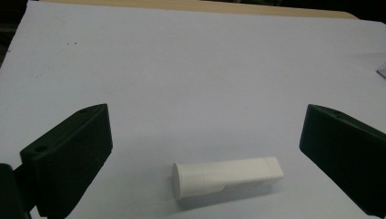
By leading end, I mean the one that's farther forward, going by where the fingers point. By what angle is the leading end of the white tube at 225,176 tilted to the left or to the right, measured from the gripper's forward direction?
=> Right by 72°
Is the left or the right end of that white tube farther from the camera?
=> Right
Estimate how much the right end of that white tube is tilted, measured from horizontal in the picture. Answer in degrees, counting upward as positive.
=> 8
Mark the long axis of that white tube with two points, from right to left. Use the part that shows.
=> 281,168 and 172,183
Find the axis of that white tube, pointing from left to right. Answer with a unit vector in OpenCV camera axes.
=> [0.95, -0.01, 0.32]
